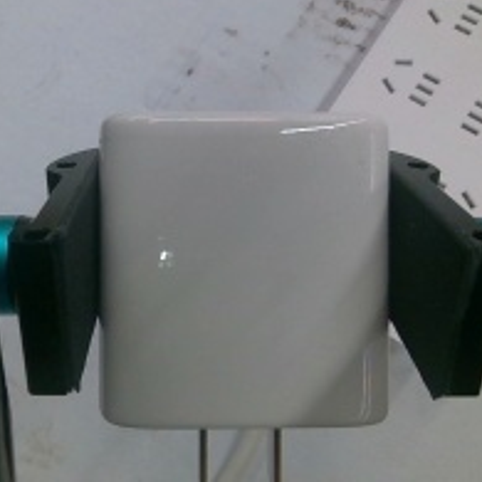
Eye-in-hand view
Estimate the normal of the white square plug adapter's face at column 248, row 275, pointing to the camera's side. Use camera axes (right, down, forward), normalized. [0.09, 0.07, -0.99]
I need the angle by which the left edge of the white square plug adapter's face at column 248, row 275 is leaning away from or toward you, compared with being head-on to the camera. Toward by 6°
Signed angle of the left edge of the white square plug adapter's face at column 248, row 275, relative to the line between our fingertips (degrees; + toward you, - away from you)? 0
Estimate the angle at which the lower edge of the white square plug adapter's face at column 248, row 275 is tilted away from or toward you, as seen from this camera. Away by 8°
